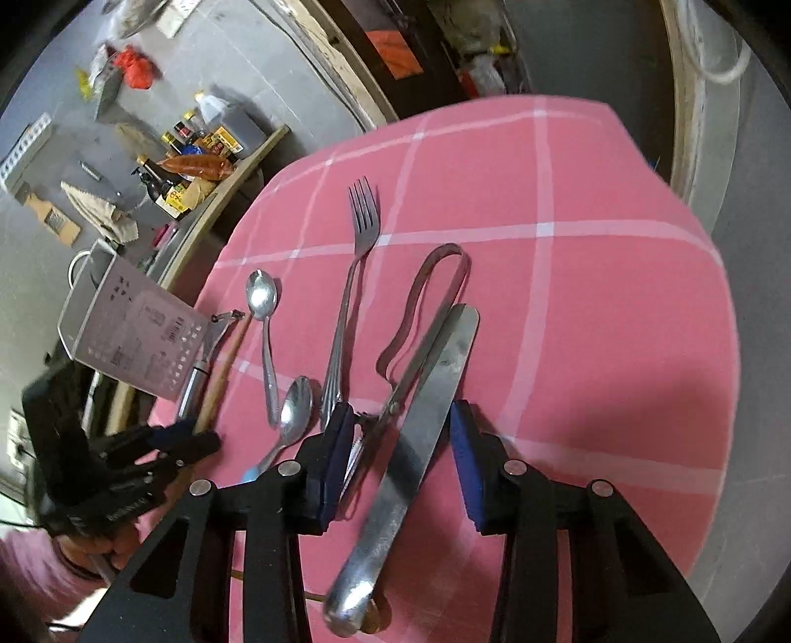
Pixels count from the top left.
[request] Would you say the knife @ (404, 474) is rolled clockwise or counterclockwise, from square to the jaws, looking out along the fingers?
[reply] clockwise
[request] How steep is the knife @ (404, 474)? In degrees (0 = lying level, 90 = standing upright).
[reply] 2 degrees
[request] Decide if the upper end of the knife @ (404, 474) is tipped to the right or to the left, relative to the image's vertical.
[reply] to the right
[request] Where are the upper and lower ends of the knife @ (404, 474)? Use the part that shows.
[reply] (466, 304) and (331, 632)
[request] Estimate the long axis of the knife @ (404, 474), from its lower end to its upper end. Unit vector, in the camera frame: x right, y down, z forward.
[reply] x=0.36, y=-0.86, z=0.36
